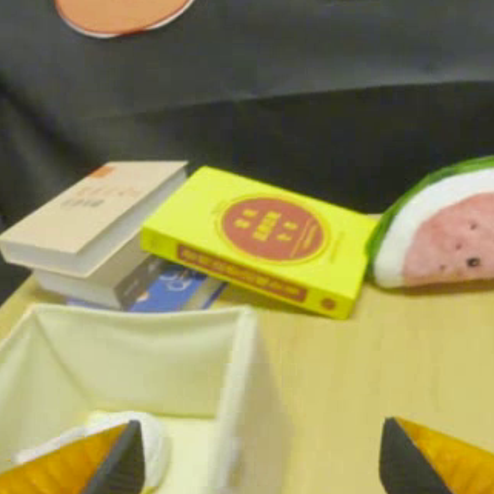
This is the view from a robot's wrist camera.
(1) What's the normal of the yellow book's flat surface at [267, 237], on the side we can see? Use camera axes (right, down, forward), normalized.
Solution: (0.09, -0.70, -0.71)
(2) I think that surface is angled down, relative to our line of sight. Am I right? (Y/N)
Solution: N
